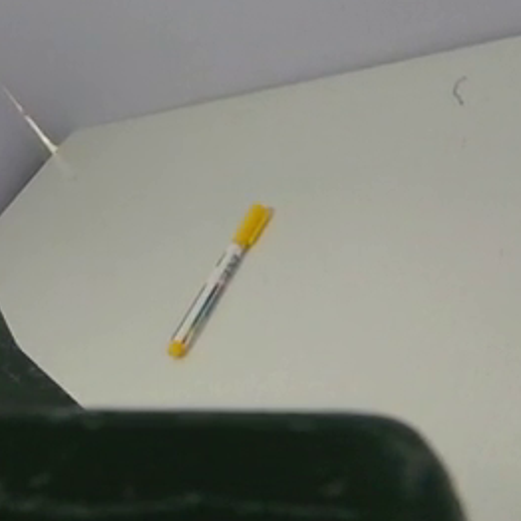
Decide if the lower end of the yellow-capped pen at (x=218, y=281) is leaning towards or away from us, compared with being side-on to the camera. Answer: towards
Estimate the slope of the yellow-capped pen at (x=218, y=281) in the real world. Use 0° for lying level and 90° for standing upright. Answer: 0 degrees
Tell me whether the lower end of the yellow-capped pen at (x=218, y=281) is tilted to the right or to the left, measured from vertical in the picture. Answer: left
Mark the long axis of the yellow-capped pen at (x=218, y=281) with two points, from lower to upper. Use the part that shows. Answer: (x=171, y=355) and (x=265, y=205)
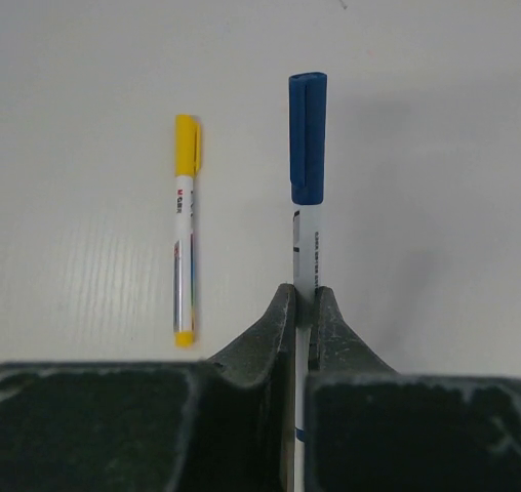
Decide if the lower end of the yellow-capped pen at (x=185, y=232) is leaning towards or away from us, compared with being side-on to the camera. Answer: towards
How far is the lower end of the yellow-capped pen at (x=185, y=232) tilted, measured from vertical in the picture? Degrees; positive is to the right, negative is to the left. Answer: -1
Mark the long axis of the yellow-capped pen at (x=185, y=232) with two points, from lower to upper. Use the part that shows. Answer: (x=183, y=347) and (x=187, y=115)
